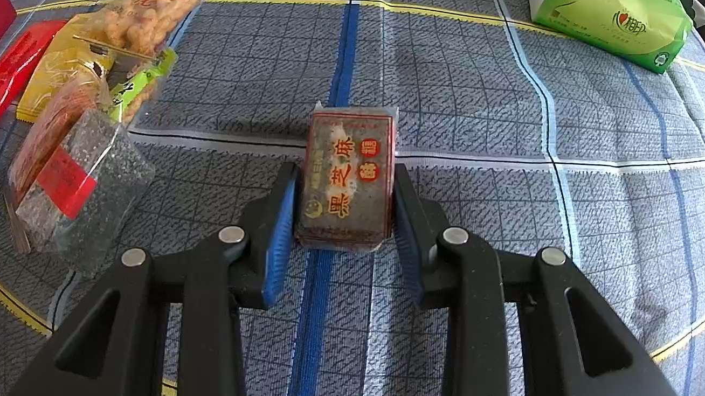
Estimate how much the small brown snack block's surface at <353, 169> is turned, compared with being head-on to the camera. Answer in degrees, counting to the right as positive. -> -2
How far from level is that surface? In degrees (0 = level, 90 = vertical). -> 7°.
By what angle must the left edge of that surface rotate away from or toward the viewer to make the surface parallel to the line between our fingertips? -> Turn it toward the viewer by 4°.
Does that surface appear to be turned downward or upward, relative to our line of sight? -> Upward.
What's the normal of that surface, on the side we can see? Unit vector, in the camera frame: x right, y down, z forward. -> (-0.04, -0.27, -0.96)
